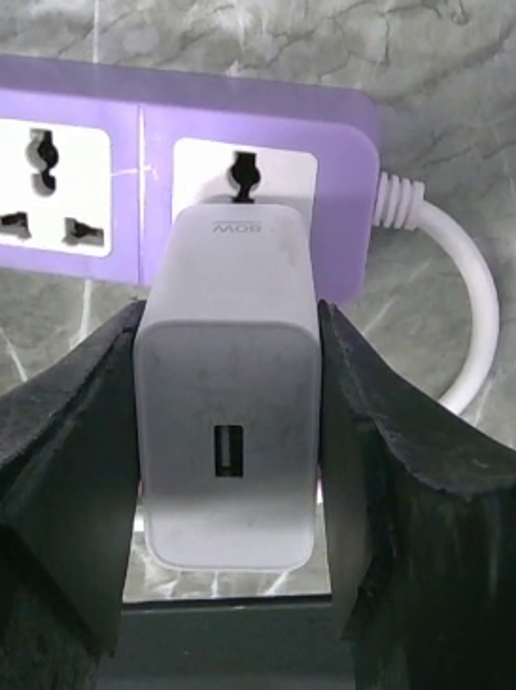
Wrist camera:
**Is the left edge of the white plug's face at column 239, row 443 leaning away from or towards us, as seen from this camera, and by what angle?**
Away from us by 4°.

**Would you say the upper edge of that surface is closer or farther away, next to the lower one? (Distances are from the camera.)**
Closer.

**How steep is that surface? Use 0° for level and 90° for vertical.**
8°.

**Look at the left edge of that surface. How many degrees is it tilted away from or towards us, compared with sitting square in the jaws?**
Away from us by 1°.

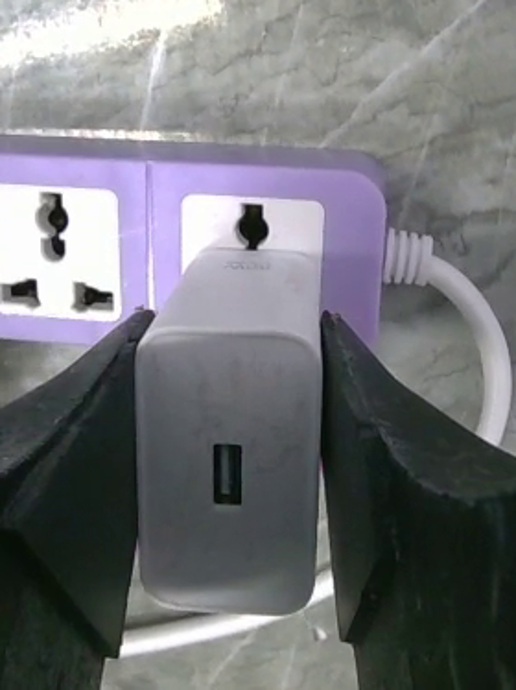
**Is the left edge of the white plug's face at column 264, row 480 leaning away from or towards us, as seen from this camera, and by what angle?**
Away from us by 3°.

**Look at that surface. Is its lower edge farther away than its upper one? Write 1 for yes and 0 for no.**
1

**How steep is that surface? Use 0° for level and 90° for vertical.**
6°.

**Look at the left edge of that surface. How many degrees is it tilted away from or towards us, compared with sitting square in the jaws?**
Away from us by 3°.

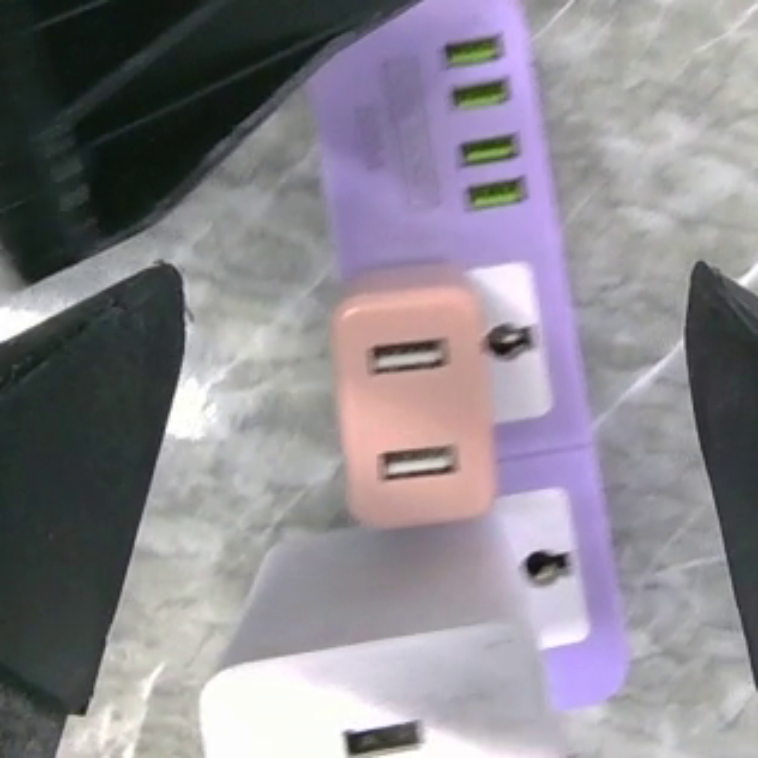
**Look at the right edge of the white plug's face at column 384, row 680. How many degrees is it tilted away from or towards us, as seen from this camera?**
Towards us by 1°.

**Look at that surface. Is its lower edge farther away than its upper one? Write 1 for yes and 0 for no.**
1

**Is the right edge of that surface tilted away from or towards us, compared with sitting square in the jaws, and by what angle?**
Away from us by 4°.

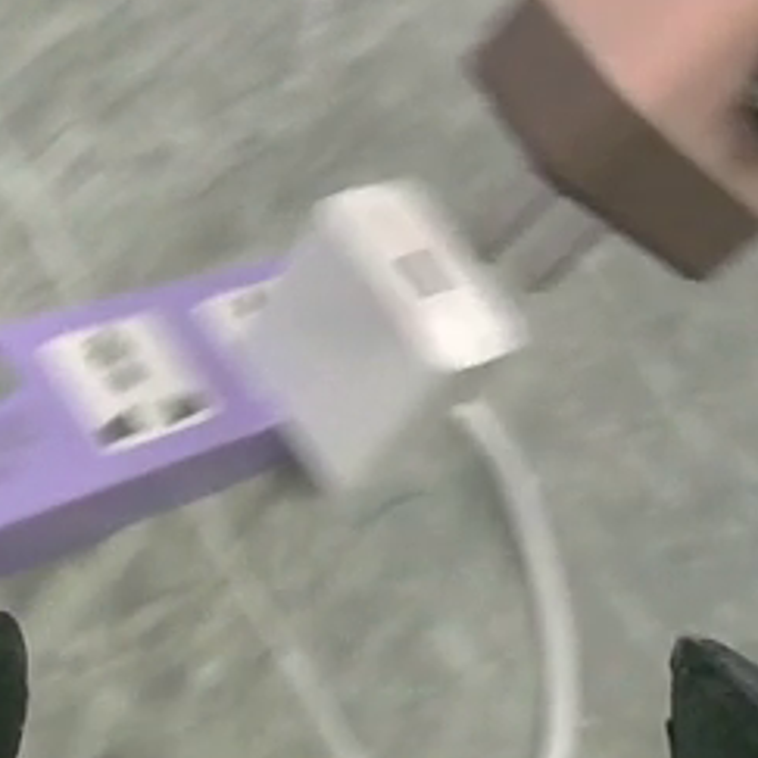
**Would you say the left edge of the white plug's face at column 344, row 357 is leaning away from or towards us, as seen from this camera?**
Away from us.

